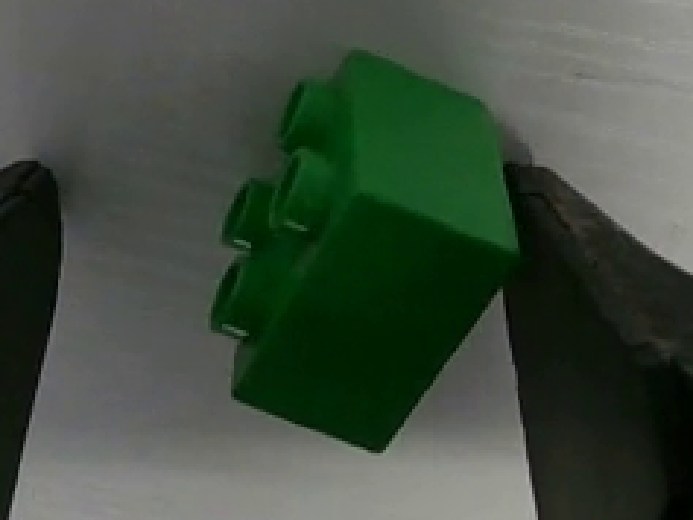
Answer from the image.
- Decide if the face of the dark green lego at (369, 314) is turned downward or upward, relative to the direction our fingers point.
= Upward.
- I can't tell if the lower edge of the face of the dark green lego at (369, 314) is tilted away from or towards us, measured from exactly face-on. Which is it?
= Away from us.
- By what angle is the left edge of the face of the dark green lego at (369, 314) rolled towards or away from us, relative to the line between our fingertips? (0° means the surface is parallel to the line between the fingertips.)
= 0 deg.
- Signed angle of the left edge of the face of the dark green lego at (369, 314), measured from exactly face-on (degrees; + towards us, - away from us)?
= 3
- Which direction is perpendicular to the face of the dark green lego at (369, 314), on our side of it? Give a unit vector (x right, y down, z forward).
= [0.02, 0.61, -0.79]
